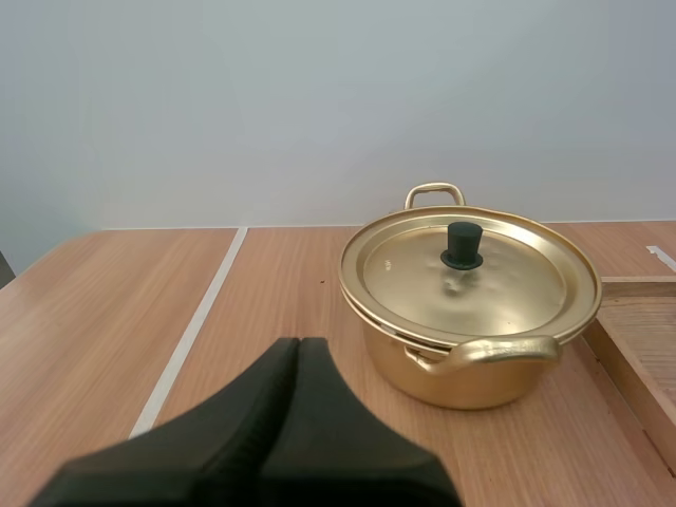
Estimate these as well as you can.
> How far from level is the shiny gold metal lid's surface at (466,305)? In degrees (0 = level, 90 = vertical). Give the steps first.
Normal (right, down, forward): (-0.04, -0.85, -0.53)
Up: (-0.04, -0.86, -0.51)
Result: 1 degree.
